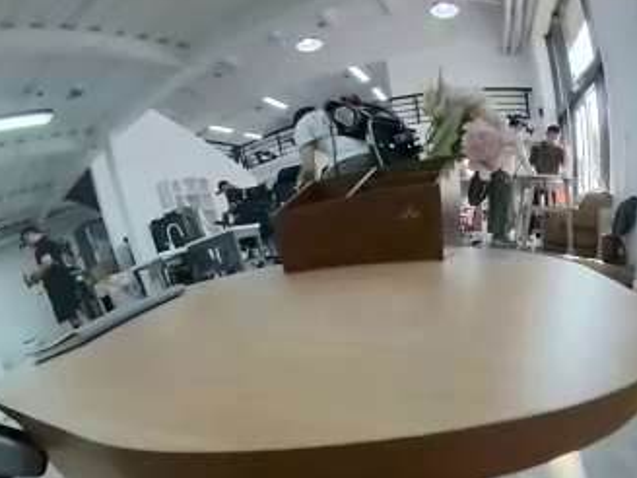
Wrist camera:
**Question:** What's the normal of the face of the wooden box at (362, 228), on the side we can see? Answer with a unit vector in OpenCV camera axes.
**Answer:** [-0.50, 0.05, -0.86]

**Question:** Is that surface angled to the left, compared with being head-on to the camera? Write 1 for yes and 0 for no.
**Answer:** 1

